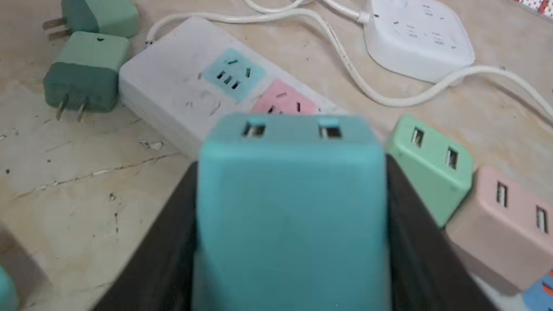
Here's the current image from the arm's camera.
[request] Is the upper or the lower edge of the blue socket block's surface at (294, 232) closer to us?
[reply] Upper.
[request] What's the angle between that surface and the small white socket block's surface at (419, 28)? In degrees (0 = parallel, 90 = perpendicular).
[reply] 50°.
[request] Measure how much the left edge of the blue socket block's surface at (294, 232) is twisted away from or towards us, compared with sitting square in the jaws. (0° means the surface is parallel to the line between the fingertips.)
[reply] 1° away.
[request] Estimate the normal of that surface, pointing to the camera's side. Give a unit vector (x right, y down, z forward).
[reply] x=-0.03, y=0.27, z=-0.96
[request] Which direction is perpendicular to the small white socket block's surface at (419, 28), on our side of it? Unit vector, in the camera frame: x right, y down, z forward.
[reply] x=0.21, y=-0.52, z=-0.83
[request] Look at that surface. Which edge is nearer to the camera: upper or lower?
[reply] Lower.
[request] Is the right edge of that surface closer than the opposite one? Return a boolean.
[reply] False
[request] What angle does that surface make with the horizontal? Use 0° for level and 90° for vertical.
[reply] 0°.
